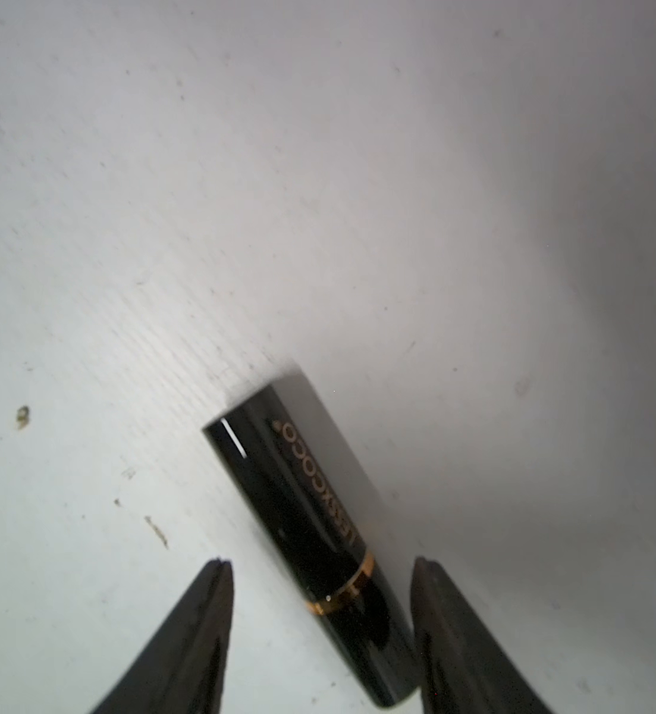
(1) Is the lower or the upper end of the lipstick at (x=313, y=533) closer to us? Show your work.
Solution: Ends: lower (x=408, y=695); upper (x=238, y=404)
Axis, upper to lower (right, down, forward): x=0.51, y=0.85, z=0.10
Result: the upper end
